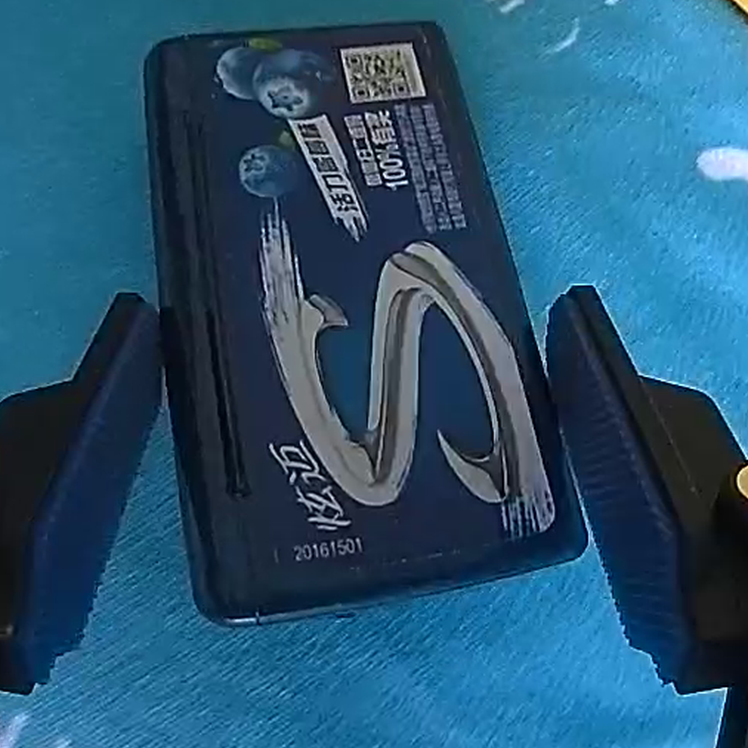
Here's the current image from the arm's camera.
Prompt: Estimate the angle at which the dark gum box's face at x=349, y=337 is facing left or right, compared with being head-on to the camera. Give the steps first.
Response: Normal (right, down, forward): [0.12, -0.27, -0.96]
Result: right by 6°

